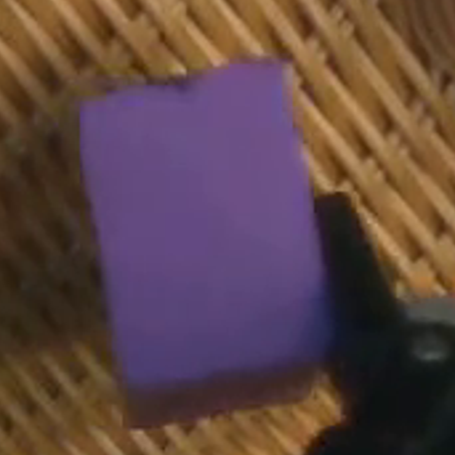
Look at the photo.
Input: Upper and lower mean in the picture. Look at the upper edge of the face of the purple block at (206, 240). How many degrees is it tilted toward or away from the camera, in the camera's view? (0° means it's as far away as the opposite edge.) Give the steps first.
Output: Normal (right, down, forward): (-0.01, -0.28, -0.96)
Result: Away from the camera by 16 degrees.
